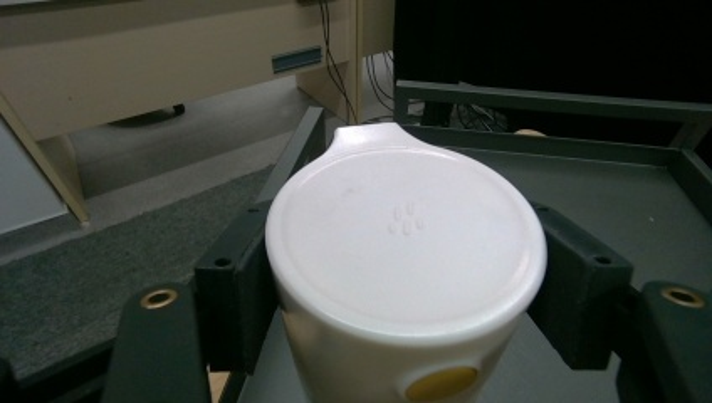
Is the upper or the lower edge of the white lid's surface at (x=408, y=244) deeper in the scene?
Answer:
the upper edge
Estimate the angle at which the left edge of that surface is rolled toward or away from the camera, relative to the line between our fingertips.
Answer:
0 degrees
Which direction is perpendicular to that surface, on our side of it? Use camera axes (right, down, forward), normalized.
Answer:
x=0.01, y=-0.72, z=-0.69
